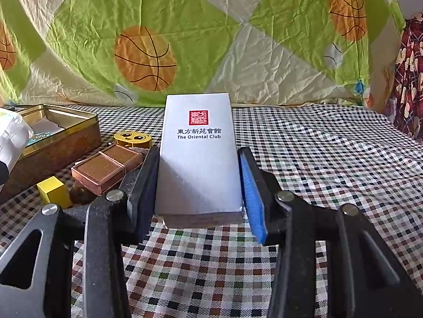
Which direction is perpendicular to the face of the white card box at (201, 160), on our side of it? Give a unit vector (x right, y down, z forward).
[-0.03, -0.49, -0.87]

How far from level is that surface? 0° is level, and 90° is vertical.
31°.

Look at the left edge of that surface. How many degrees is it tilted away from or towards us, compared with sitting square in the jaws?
4° away.

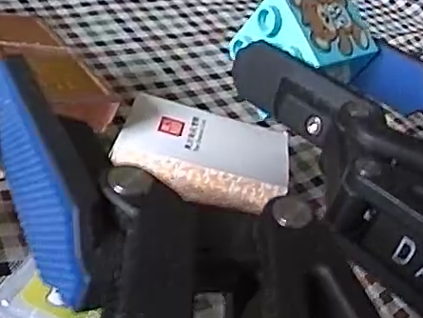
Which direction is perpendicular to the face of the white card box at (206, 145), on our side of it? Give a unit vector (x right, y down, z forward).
[0.30, -0.74, -0.60]

